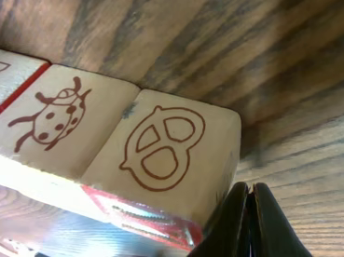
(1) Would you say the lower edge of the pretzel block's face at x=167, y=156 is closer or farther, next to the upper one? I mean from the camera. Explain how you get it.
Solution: Normal (right, down, forward): [-0.13, -0.52, -0.85]
Result: Closer
